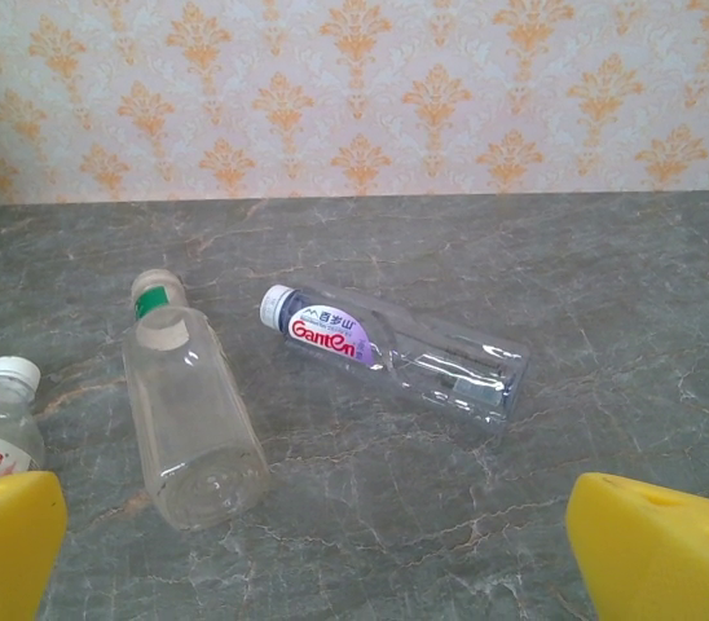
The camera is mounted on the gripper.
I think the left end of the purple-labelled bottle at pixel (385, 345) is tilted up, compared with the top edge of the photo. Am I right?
Yes
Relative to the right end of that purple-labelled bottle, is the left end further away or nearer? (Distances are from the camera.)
Further away
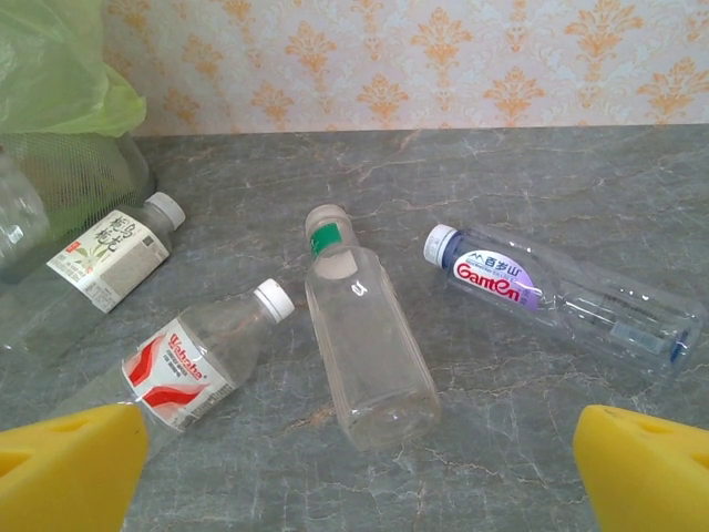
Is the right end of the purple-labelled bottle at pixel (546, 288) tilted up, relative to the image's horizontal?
No
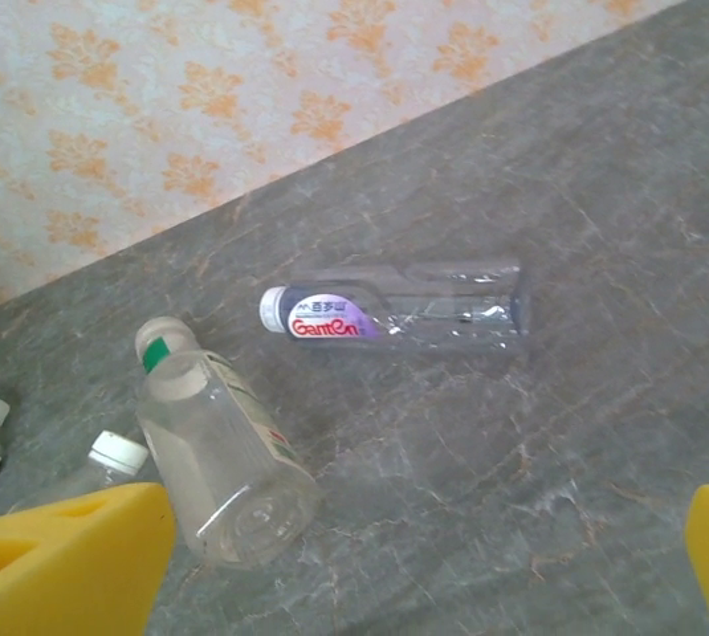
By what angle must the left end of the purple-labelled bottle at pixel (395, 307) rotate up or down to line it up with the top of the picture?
0 deg
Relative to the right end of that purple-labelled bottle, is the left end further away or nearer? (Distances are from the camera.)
Further away
